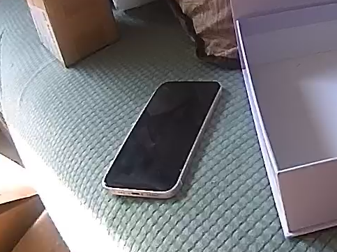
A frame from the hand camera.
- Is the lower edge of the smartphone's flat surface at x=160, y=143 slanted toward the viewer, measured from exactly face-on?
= yes
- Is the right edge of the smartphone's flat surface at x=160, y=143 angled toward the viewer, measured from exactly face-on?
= yes
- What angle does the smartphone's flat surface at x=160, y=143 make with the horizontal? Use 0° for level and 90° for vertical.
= 1°
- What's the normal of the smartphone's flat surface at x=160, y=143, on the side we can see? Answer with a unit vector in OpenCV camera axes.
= (-0.26, -0.76, -0.59)
